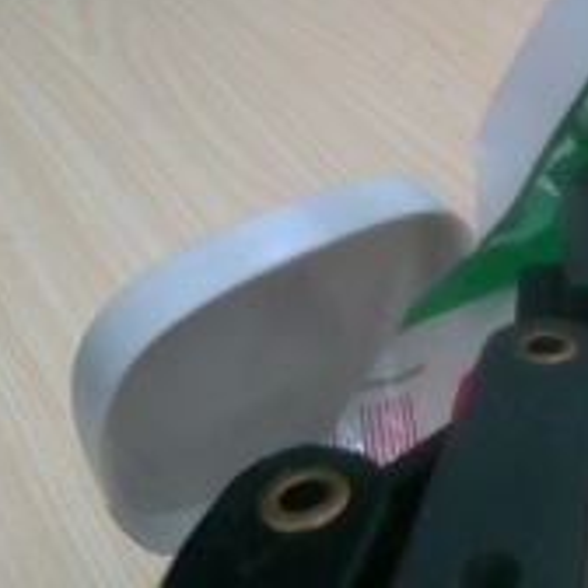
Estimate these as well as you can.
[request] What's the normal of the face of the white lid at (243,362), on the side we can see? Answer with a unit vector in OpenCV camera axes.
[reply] x=0.54, y=0.69, z=-0.48
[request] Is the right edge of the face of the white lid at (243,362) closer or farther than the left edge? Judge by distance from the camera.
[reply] farther
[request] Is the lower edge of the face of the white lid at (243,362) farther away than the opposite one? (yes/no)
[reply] yes
